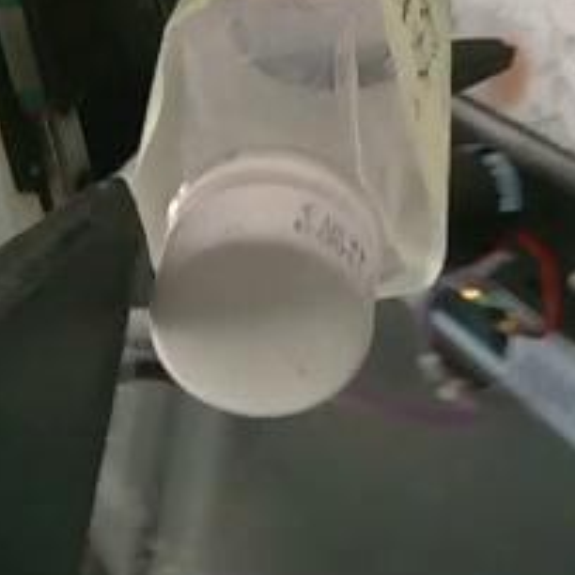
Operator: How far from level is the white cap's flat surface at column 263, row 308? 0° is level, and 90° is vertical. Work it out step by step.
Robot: Normal (right, down, forward): (-0.06, 0.46, -0.88)
Up: (-0.88, 0.04, -0.47)
Result: 61 deg.
